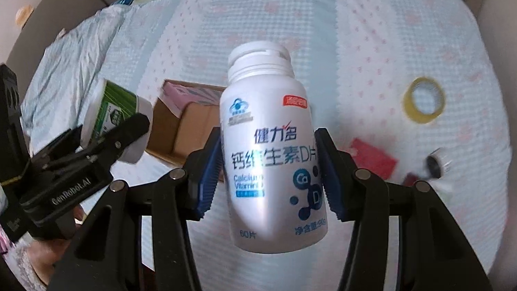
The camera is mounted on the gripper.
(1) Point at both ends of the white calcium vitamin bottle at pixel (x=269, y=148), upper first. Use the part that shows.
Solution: (x=256, y=40) and (x=283, y=253)
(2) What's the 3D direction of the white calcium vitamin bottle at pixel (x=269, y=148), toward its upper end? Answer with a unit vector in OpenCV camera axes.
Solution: x=-0.11, y=-0.97, z=0.20
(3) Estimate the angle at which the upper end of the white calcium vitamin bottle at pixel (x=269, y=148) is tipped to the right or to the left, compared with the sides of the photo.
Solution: left by 7 deg
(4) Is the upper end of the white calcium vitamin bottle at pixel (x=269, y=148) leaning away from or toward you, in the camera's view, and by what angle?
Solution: away by 14 deg
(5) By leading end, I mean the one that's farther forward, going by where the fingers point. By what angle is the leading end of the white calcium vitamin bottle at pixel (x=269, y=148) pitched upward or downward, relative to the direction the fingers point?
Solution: up by 46 deg
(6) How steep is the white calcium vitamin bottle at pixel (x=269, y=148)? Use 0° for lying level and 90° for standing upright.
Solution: 1 deg
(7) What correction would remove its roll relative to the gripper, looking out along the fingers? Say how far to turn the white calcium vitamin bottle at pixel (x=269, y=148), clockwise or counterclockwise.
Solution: turn it CW by 10 deg
